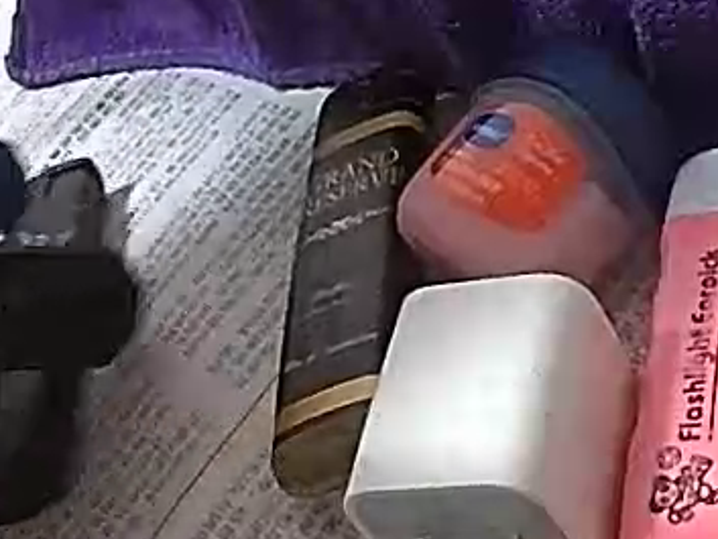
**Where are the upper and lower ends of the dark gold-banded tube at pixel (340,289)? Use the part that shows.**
(380,82) and (316,498)

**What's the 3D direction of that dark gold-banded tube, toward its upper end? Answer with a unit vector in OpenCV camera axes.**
x=0.11, y=-0.70, z=0.71

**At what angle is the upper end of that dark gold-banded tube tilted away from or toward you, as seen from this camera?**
45 deg away

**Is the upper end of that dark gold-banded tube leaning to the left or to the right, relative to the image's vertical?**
right

